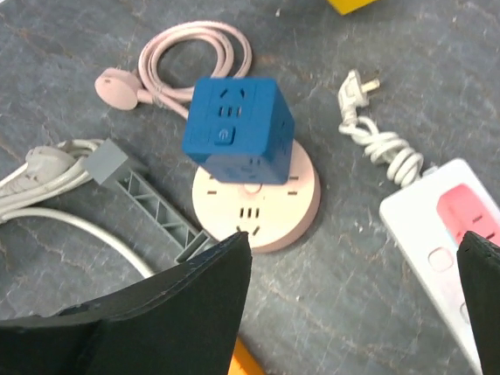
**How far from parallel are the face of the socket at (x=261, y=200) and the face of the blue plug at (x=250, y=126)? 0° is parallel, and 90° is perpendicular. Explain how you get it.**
Normal (right, down, forward): (-0.33, -0.31, -0.89)
Other normal: (-0.33, -0.32, -0.89)
Result: 1°.

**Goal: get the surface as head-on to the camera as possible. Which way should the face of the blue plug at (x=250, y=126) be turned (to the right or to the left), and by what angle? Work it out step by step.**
Normal (right, down, forward): (-0.33, -0.32, -0.89)
Result: Turn it right by 21°.

